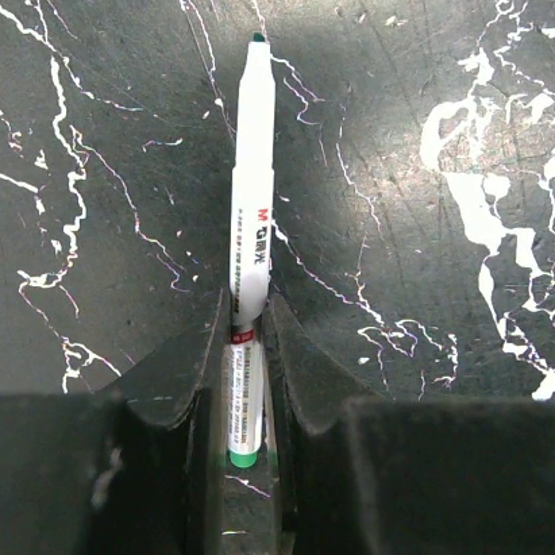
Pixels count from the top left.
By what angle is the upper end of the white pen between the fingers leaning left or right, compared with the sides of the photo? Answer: 2 degrees right
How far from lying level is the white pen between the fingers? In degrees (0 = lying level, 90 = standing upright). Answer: 5 degrees
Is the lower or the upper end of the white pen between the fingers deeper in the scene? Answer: lower
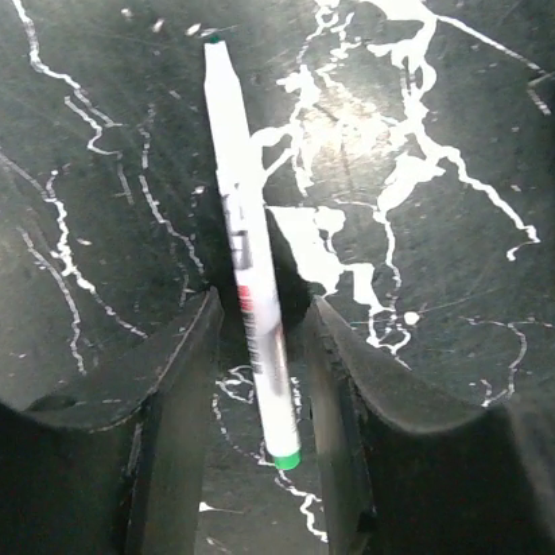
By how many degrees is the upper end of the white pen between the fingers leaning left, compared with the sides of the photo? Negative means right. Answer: 9
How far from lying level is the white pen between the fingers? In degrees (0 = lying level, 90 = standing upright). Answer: 4 degrees
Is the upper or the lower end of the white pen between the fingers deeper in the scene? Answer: lower
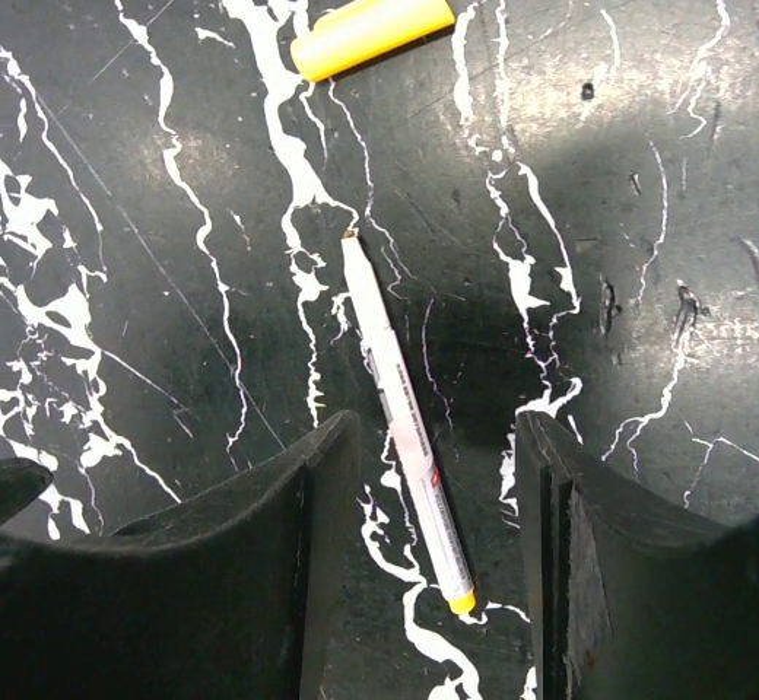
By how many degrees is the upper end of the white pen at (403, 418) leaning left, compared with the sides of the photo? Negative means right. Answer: 17
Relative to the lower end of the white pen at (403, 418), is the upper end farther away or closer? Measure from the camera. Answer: closer
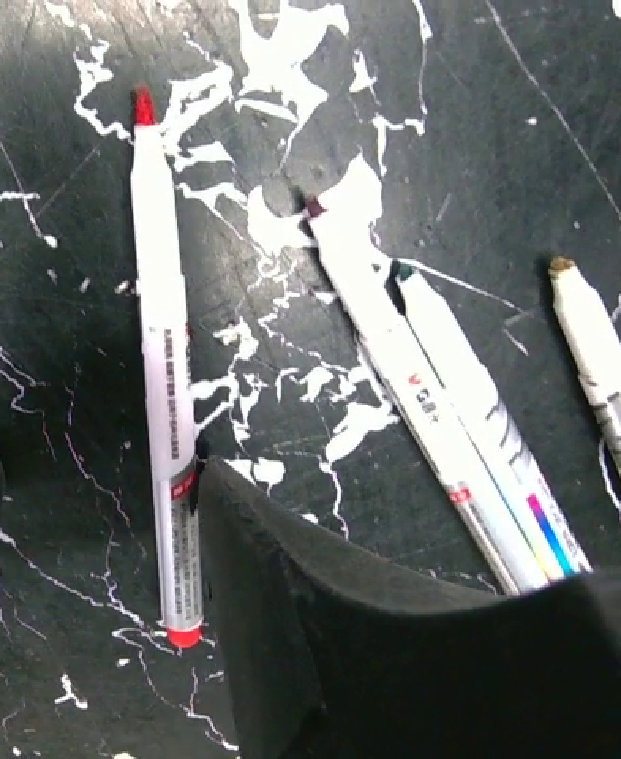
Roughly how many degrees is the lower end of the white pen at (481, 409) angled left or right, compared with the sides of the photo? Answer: 28 degrees right
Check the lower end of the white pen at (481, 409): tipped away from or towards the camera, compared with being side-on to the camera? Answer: away
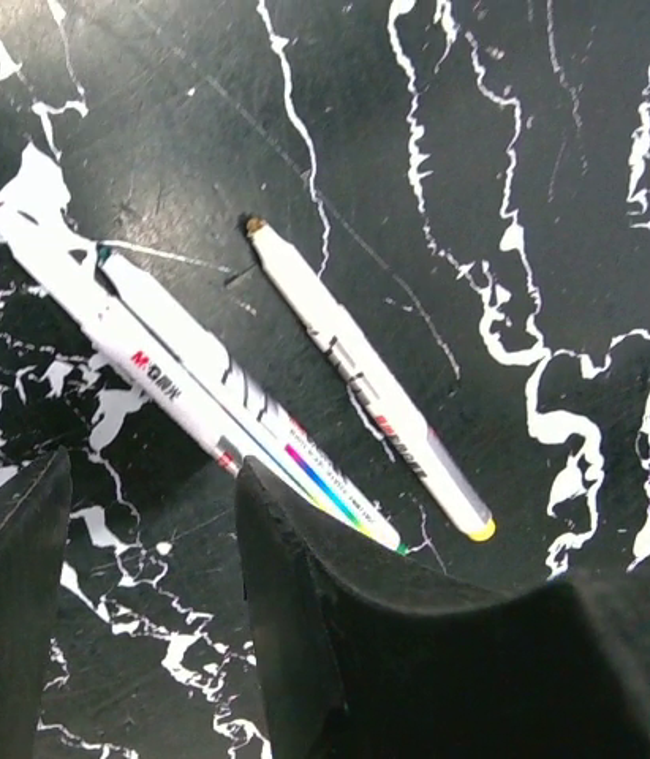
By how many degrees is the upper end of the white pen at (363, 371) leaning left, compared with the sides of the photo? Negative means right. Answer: 36
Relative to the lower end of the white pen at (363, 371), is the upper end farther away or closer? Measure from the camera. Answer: closer
